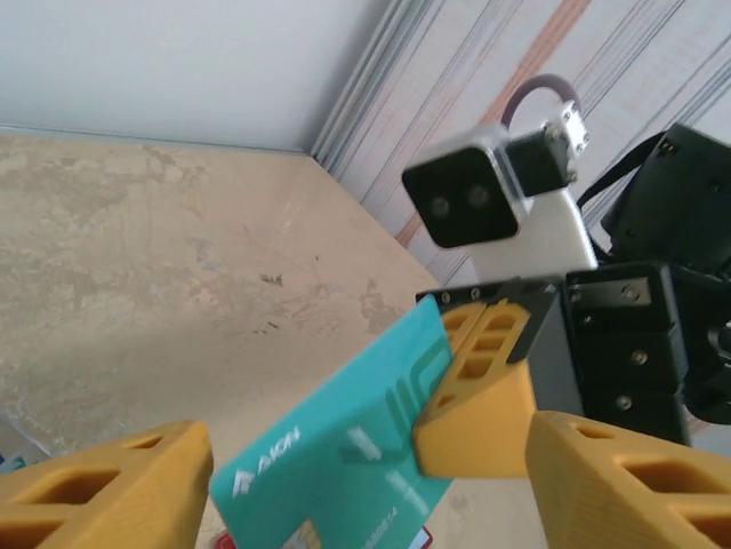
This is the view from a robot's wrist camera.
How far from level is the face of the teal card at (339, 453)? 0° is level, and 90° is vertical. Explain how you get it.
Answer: Normal (right, down, forward): (0.72, -0.13, -0.68)
Up: (0.50, -0.71, -0.49)
Result: 38°.
